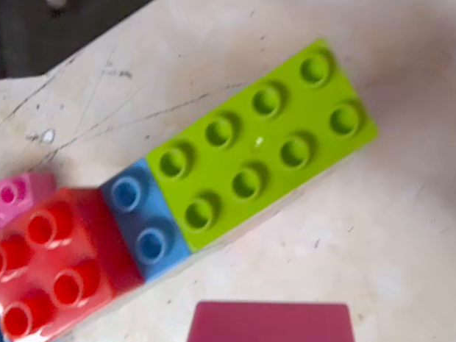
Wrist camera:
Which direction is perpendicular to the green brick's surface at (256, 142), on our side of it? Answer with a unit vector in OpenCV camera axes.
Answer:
x=-0.17, y=-0.09, z=-0.98
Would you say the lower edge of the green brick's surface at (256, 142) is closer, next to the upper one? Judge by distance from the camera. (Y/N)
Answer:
Y
